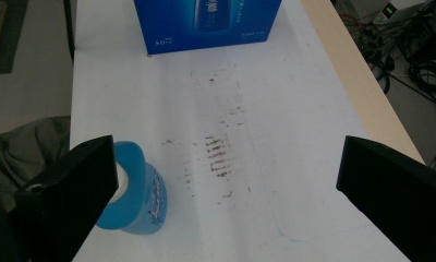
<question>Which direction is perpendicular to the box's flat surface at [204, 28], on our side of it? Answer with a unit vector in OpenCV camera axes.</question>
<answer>x=0.20, y=0.90, z=-0.38</answer>
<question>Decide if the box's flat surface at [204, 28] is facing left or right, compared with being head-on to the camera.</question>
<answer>right</answer>
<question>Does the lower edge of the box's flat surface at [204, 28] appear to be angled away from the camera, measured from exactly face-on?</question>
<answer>yes</answer>
